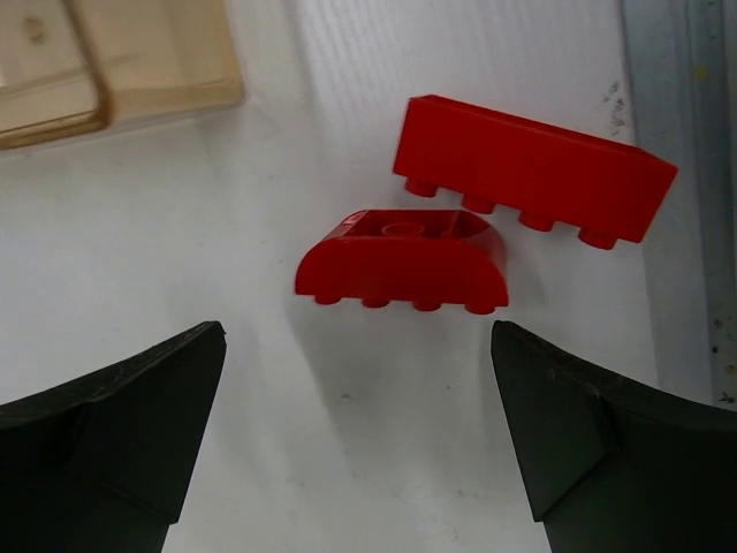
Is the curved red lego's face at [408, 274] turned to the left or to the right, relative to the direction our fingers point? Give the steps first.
Normal (right, down, forward): (-0.27, 0.46, -0.85)
Fingers: (0.00, -0.77, 0.64)
Result: to the left

